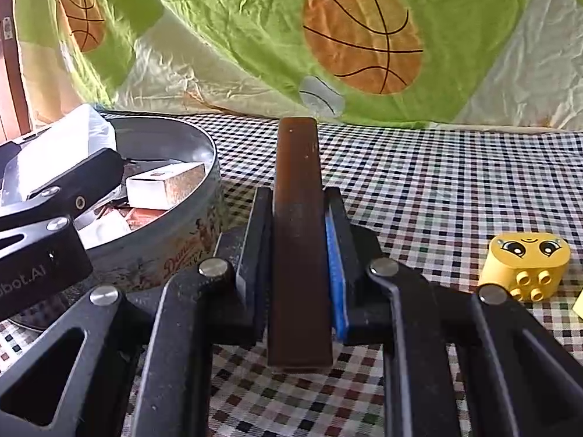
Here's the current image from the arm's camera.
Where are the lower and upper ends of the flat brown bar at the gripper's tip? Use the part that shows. 301,372 and 298,118
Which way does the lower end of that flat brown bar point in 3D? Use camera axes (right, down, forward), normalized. (0.00, 0.85, -0.52)
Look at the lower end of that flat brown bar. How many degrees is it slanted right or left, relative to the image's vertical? 1° right
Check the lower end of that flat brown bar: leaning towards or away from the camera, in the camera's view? Towards
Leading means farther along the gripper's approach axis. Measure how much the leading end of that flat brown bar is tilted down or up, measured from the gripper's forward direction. 26° up
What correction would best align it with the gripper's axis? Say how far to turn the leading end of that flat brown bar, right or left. 0°
